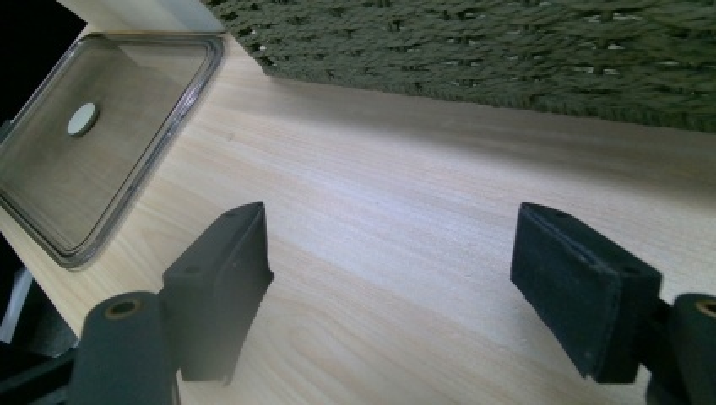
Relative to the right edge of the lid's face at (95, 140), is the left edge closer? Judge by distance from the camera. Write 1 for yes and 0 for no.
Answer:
0
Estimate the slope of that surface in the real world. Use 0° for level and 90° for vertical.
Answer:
1°
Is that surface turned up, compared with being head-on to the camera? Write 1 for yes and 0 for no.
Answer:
1
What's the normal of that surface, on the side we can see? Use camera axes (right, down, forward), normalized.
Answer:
(-0.43, -0.41, -0.81)
